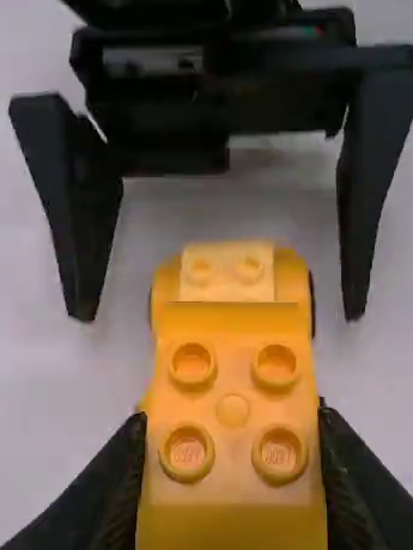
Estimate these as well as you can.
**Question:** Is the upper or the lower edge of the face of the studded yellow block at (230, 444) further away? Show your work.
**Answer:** Normal (right, down, forward): x=-0.06, y=-0.60, z=-0.80
Result: The upper edge.

